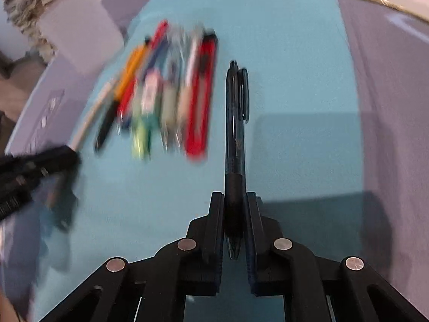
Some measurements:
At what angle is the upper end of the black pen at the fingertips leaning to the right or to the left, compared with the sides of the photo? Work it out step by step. Ends: upper (237, 61); lower (232, 259)
Result: To the right by 1 degree.
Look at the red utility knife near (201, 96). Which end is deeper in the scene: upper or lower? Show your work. Ends: upper (210, 33); lower (194, 159)
Axis, lower to upper (right, down, forward): [0.06, -0.94, 0.32]
Result: The upper end.
